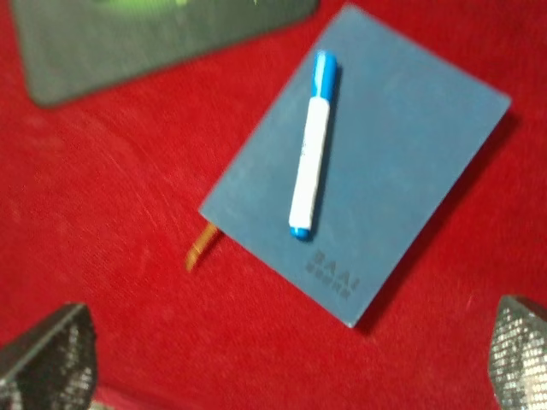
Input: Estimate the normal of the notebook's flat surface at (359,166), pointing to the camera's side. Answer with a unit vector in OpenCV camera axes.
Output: (-0.16, -0.16, -0.98)
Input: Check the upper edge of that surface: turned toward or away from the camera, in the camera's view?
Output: away from the camera
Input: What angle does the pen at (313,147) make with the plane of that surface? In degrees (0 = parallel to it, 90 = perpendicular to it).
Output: 0°
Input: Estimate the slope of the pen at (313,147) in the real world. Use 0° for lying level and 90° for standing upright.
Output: 1°
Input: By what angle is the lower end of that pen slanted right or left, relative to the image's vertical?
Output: left by 11°
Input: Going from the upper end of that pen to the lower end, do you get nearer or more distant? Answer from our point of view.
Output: nearer
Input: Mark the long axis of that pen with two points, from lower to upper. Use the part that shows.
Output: (296,238) and (331,51)
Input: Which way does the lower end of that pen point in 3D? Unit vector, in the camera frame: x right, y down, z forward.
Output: (-0.19, 0.97, -0.13)
